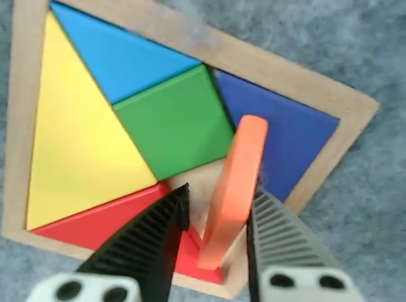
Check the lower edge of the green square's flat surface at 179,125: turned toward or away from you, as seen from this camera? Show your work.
Normal (right, down, forward): x=-0.05, y=0.50, z=-0.86
Result: Away from me
